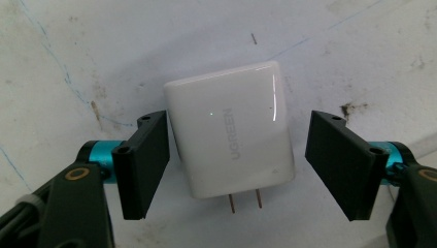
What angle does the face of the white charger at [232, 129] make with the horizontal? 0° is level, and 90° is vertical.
1 degree
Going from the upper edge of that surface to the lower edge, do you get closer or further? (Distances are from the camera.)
further
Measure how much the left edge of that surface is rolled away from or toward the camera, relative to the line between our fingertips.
away by 1 degree
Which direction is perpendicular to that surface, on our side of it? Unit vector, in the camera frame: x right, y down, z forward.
(-0.01, 0.16, -0.99)
